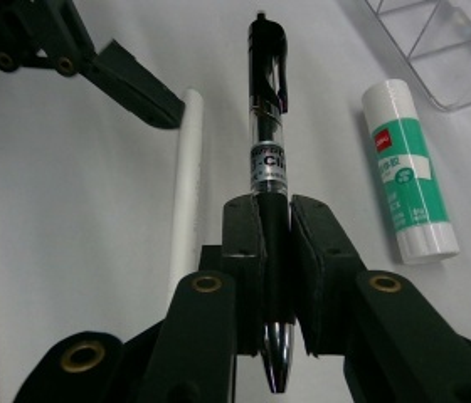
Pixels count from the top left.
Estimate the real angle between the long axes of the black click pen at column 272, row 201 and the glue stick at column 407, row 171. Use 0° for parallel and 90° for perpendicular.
6°
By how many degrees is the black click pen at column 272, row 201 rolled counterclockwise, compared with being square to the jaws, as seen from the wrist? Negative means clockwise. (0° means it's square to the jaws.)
1
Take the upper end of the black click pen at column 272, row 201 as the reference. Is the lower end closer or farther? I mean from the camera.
Closer
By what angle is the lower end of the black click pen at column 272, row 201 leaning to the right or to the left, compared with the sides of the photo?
Right by 3°
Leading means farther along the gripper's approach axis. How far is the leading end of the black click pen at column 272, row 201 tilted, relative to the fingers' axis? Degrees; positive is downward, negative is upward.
-47
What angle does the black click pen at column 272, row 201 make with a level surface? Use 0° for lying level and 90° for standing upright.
3°
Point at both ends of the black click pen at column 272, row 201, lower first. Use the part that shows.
column 281, row 392 and column 262, row 12
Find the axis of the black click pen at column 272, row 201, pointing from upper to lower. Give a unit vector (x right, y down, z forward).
[0.00, 0.91, -0.42]
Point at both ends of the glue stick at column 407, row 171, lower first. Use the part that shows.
column 431, row 262 and column 382, row 82
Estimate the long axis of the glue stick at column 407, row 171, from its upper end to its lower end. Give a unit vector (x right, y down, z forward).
[0.08, 0.93, -0.36]
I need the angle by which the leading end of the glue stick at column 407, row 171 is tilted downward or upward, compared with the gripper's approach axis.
Up by 51°
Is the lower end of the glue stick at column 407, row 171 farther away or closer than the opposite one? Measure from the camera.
Closer
